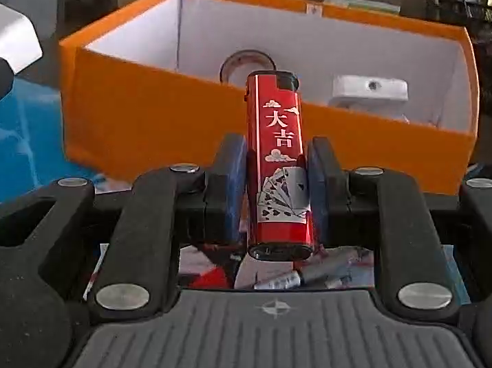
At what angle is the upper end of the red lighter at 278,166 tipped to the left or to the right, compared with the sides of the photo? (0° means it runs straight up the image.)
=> 4 degrees left
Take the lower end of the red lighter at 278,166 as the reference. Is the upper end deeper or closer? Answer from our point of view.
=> deeper
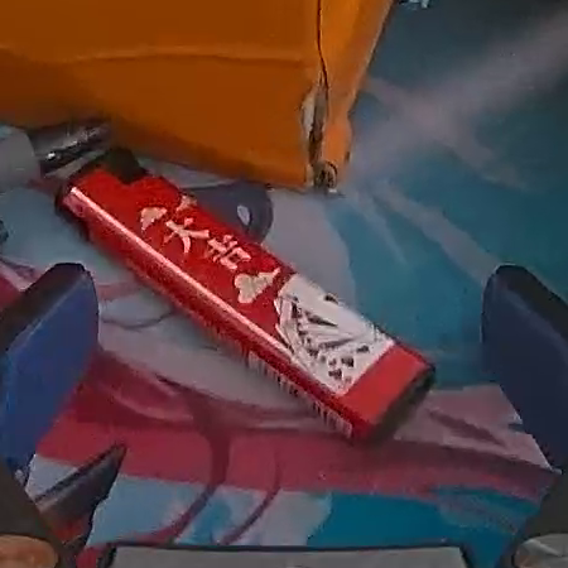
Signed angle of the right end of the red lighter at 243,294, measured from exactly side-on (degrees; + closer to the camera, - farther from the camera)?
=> 28
